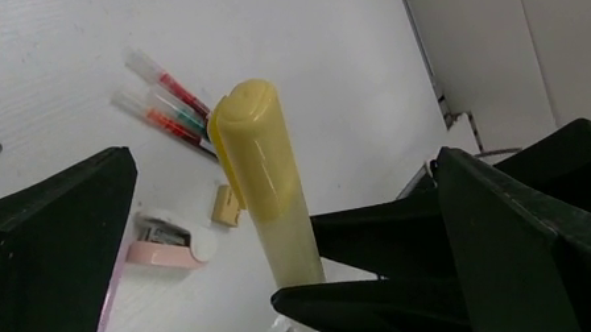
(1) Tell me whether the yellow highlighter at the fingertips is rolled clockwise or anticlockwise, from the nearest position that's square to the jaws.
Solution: anticlockwise
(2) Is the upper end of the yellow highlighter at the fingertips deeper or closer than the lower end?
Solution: closer
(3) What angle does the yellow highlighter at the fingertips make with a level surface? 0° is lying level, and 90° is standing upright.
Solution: 22 deg
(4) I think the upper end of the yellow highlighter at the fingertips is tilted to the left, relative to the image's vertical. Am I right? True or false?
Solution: true
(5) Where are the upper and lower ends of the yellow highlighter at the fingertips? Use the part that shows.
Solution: (233, 85) and (307, 287)
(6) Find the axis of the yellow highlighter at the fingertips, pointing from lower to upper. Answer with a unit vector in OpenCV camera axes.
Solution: [-0.21, -0.69, -0.70]
